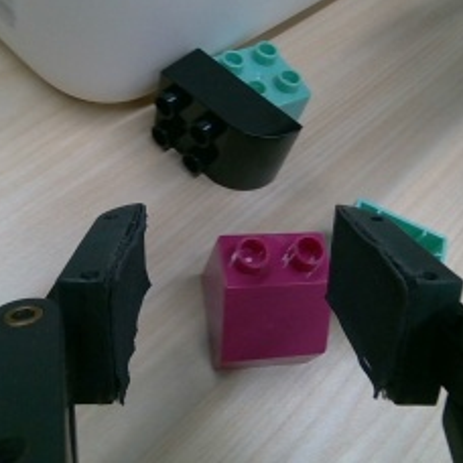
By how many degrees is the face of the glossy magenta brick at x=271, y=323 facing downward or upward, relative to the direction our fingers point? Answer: 0°.
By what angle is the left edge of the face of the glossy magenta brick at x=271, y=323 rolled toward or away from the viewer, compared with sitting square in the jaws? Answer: 11° toward.
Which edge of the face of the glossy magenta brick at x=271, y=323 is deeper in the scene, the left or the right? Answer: Right.
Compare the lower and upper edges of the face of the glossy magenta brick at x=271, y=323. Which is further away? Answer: Lower.
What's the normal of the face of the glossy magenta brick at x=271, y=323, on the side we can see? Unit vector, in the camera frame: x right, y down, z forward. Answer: (0.24, 0.32, -0.92)
